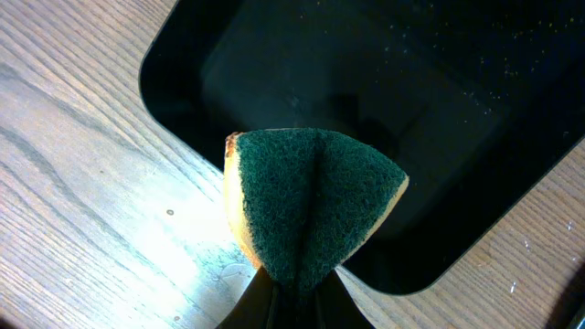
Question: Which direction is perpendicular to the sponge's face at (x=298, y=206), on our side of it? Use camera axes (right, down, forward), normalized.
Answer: (0.04, -0.45, -0.89)

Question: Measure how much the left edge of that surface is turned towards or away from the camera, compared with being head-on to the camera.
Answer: 3° towards the camera

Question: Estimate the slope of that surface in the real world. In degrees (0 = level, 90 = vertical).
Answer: 39°

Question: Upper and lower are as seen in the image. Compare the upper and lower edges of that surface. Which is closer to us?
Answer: The lower edge

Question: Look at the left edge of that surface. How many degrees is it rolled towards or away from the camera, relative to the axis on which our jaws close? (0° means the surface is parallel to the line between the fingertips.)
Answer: 2° towards the camera

